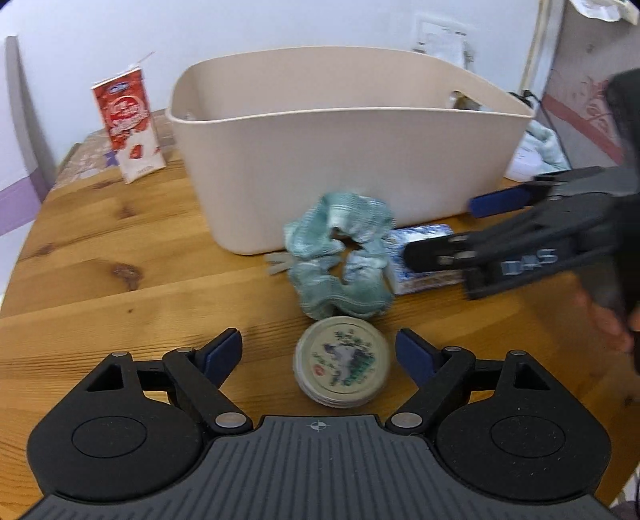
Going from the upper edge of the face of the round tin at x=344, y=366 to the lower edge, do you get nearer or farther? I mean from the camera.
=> Nearer.
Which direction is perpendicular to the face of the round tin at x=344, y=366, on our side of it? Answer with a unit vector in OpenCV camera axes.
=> (0.03, -0.60, -0.80)
